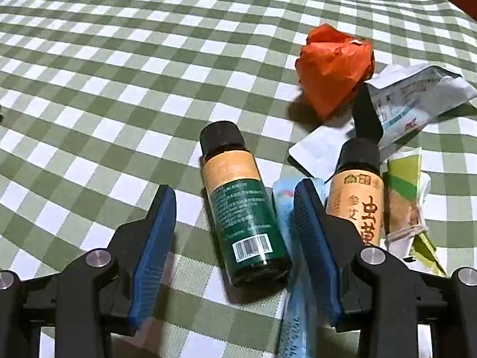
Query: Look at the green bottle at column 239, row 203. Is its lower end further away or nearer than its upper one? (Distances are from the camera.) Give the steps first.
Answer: Ends: lower column 261, row 285; upper column 218, row 121
Axis, upper to lower (right, down, forward): x=0.22, y=0.82, z=-0.53
Result: Nearer.
